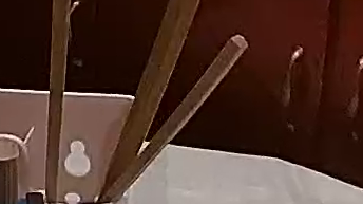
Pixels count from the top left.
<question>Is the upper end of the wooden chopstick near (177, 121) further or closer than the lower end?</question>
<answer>closer</answer>
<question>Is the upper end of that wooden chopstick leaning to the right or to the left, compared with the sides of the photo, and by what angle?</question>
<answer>right by 39 deg</answer>
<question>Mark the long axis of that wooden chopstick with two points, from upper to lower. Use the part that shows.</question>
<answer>(243, 37) and (108, 202)</answer>
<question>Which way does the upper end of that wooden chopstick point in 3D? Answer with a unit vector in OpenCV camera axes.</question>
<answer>(0.48, -0.60, -0.64)</answer>
